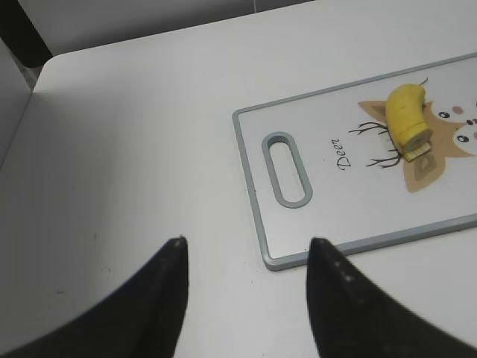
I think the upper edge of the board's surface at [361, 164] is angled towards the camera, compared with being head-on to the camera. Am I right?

Nope

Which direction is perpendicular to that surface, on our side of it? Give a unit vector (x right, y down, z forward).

[-0.15, -0.59, -0.79]

